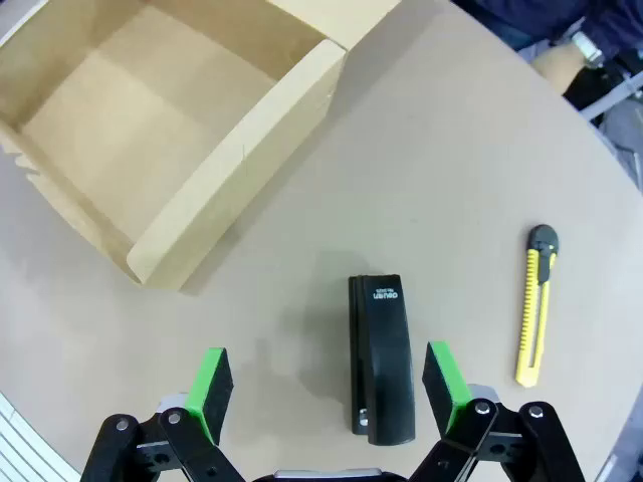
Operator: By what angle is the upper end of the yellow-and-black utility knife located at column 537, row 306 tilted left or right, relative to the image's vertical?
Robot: 6 deg right.
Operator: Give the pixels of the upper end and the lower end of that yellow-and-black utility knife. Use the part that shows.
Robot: column 542, row 225 and column 525, row 387
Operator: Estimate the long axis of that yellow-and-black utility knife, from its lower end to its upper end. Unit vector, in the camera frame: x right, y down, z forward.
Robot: [0.13, -0.98, 0.13]
